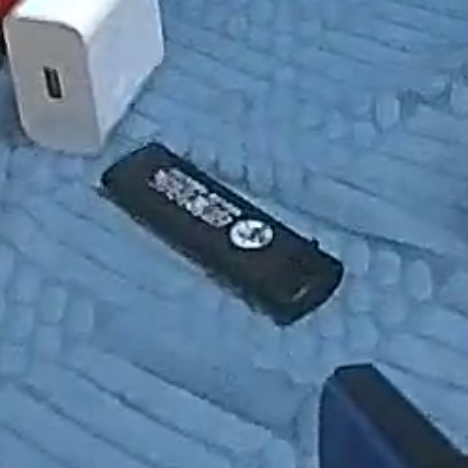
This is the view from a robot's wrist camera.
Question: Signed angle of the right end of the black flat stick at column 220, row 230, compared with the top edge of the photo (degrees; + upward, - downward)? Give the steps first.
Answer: Ends: right column 325, row 305; left column 114, row 155
Result: -36

